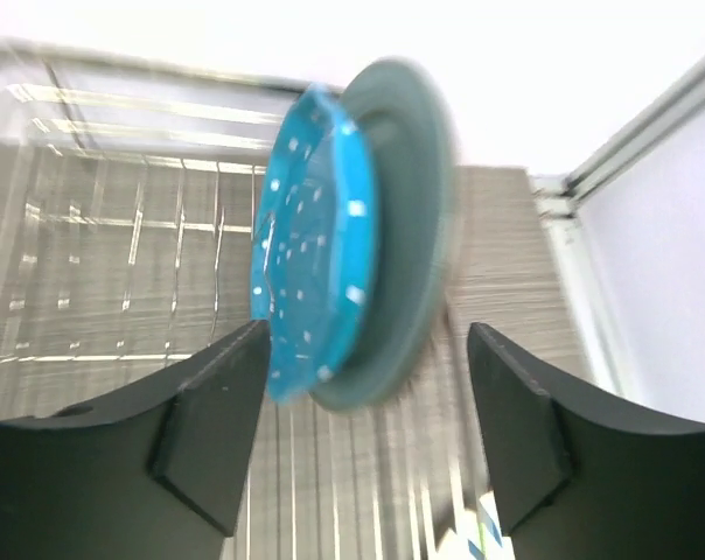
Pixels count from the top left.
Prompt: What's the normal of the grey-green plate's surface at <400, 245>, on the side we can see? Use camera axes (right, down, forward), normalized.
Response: [-0.87, -0.13, -0.47]

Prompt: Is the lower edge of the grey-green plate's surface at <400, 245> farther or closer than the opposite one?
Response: closer

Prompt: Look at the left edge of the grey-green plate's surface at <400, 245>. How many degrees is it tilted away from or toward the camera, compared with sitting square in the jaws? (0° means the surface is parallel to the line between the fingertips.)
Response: 58 degrees away

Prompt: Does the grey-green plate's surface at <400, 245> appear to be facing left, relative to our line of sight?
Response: yes

